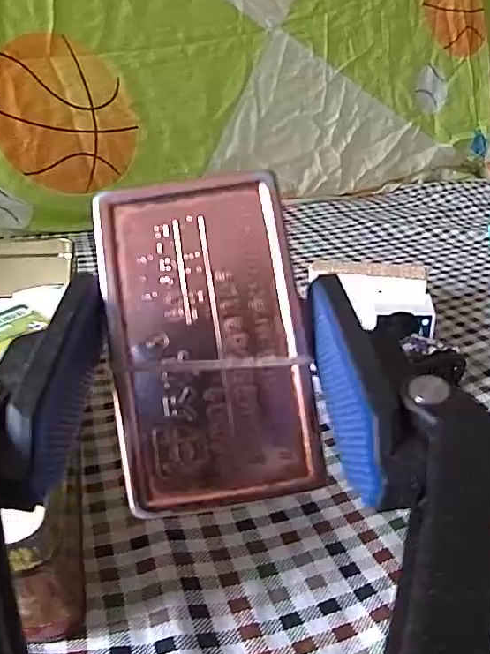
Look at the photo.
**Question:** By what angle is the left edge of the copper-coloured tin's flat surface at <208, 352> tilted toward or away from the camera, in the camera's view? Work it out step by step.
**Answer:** Normal (right, down, forward): [0.07, -0.05, -1.00]
Result: 0 degrees.

